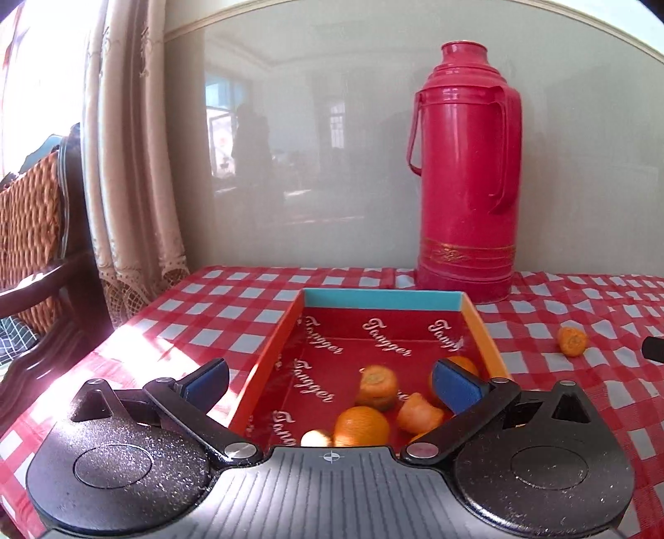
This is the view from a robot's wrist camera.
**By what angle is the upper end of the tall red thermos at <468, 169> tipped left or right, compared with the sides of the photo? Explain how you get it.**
Ends: upper <455, 40>; lower <463, 301>
Result: 2° left.

